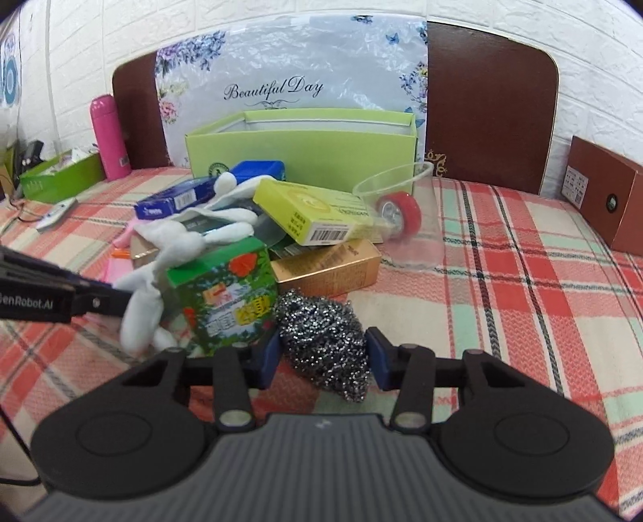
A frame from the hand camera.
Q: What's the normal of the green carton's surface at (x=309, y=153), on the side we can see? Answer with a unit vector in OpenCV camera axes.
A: [-0.27, 0.60, -0.75]
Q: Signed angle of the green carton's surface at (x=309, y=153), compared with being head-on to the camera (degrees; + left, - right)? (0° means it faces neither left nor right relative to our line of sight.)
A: 19
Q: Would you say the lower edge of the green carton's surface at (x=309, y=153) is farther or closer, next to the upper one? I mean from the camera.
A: farther
